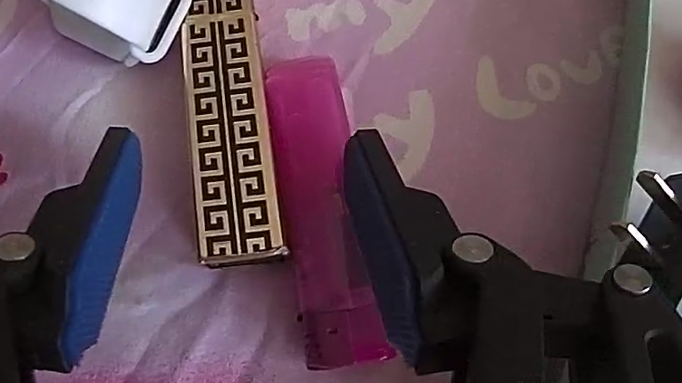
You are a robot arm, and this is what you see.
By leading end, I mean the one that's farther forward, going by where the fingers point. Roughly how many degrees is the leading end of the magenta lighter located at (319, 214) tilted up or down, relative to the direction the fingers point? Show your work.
Ends: upper (295, 59); lower (340, 368)
Axis, lower to upper (right, down, forward): x=-0.17, y=-0.95, z=0.26
Fingers: x=-0.17, y=-0.57, z=0.80
Result: Up by 39 degrees.
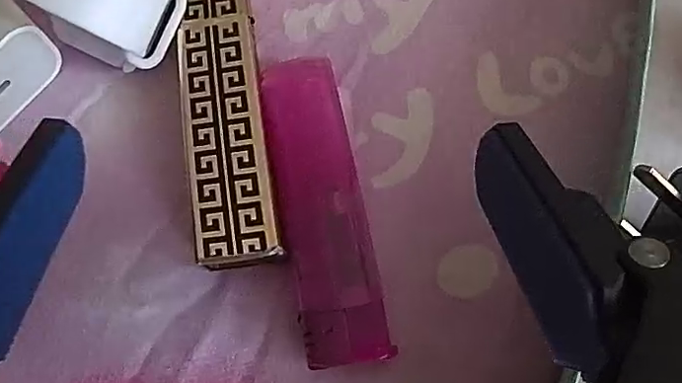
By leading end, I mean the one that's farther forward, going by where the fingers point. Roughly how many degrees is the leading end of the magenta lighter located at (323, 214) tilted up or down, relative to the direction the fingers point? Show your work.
Ends: upper (287, 60); lower (358, 367)
Axis, lower to upper (right, down, forward): x=-0.23, y=-0.93, z=0.28
Fingers: x=-0.10, y=-0.59, z=0.80
Result: Up by 36 degrees.
